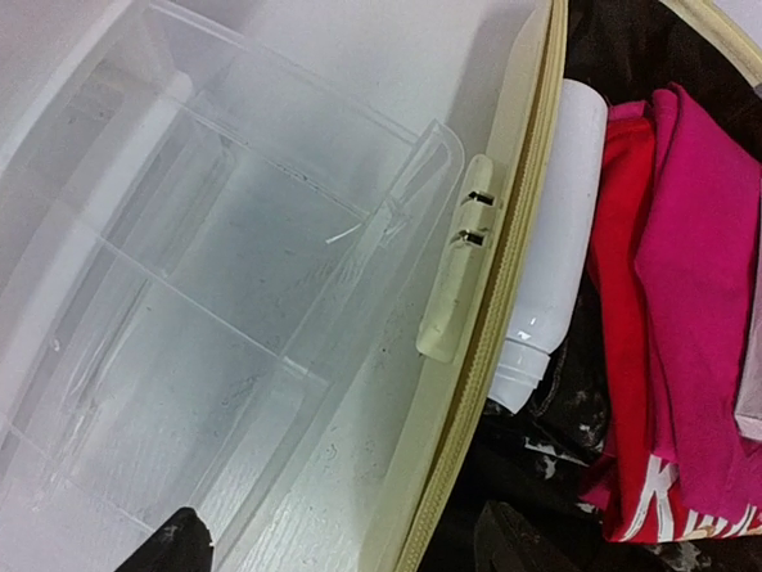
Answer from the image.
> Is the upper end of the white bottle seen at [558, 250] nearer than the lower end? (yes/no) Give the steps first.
Ends: upper [588, 84]; lower [511, 411]
Axis, lower to upper (right, down, forward): [0.32, -0.94, 0.13]
Result: No
